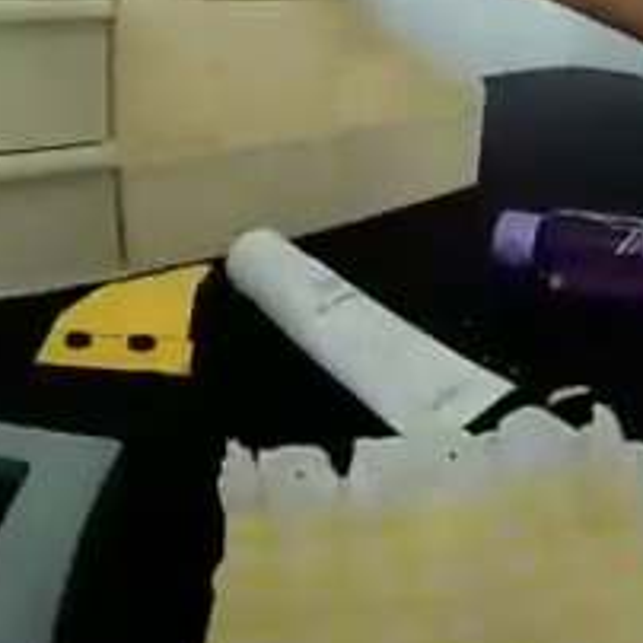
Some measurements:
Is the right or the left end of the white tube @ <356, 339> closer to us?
right

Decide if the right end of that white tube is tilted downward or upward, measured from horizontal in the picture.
down

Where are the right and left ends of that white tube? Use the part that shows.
<485, 426> and <234, 242>

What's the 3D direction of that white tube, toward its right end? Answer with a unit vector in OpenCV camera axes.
[0.70, 0.56, -0.44]

